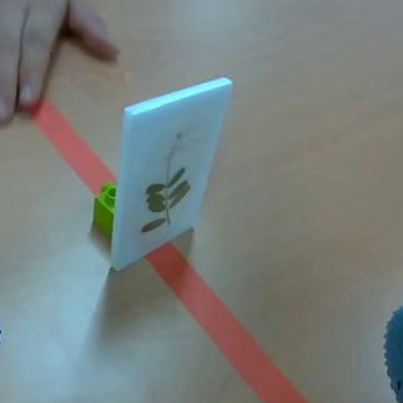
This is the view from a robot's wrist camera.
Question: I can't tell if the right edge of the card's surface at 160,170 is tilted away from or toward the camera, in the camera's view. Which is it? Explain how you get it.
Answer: Normal (right, down, forward): (0.66, 0.59, -0.46)
Result: Away.

